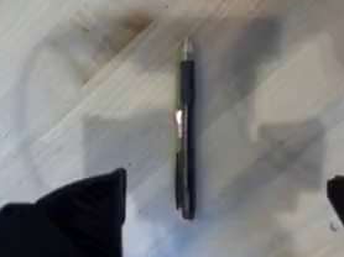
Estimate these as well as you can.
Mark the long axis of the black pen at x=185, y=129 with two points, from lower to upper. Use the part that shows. x=185, y=219 and x=186, y=37
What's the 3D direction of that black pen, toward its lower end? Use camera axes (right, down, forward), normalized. [0.00, 1.00, 0.08]
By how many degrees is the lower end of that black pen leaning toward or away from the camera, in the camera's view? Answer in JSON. {"direction": "away", "degrees": 5}
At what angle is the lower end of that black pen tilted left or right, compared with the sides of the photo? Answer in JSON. {"direction": "none", "degrees": 0}
